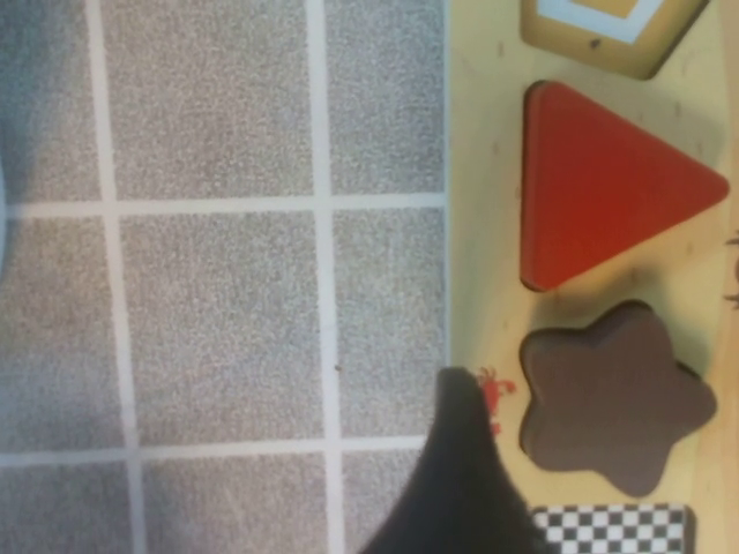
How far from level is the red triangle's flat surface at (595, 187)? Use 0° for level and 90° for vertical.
0 deg
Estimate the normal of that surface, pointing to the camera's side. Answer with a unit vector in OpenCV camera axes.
[0.03, 0.15, -0.99]
